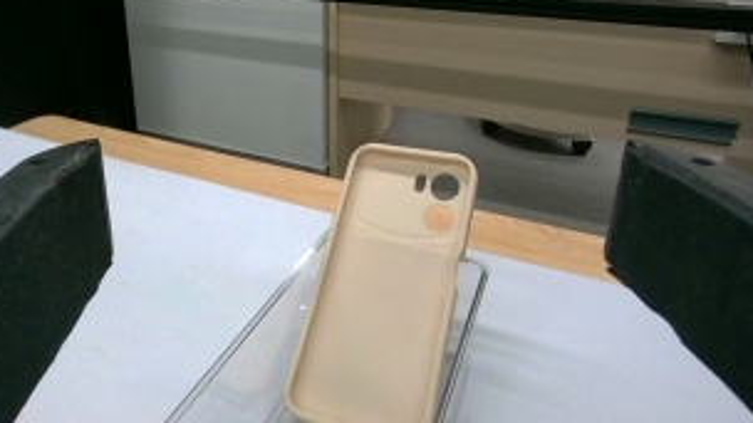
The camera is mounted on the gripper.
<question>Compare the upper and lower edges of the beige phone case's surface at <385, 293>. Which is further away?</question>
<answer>upper</answer>
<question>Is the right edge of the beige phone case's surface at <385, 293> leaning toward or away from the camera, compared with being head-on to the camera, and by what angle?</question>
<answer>toward by 8 degrees</answer>
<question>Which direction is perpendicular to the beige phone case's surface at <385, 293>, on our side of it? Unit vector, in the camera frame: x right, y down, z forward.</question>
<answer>x=-0.14, y=-0.38, z=-0.91</answer>
